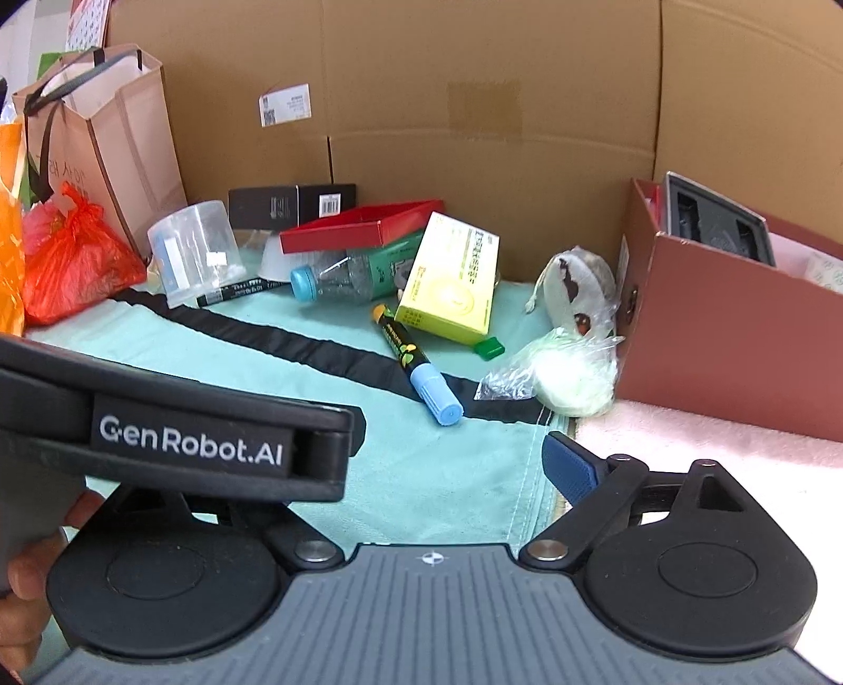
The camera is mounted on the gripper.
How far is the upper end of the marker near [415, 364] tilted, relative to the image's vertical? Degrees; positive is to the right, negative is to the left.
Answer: -35
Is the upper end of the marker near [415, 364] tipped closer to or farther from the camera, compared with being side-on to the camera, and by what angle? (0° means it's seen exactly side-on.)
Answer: farther by 51 degrees
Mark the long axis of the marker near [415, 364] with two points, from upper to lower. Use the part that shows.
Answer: [376, 306] and [456, 422]
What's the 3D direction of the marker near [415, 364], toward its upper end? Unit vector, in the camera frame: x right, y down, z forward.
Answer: [-0.38, -0.50, 0.78]
